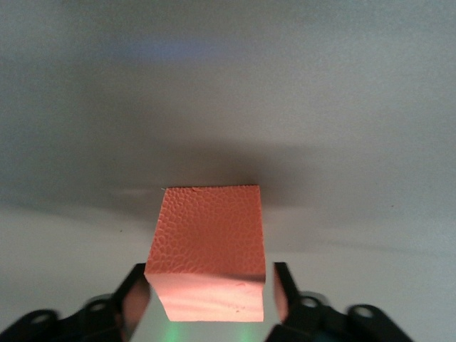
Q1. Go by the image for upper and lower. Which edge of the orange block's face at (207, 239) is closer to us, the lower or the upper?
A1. the lower edge

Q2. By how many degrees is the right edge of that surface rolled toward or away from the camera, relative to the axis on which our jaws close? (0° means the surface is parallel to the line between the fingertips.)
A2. toward the camera by 5 degrees

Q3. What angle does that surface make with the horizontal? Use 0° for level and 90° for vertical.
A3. 89 degrees

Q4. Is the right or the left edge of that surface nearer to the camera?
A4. the right edge

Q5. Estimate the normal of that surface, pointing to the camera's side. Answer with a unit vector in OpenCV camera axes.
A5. x=-0.10, y=-0.74, z=-0.67

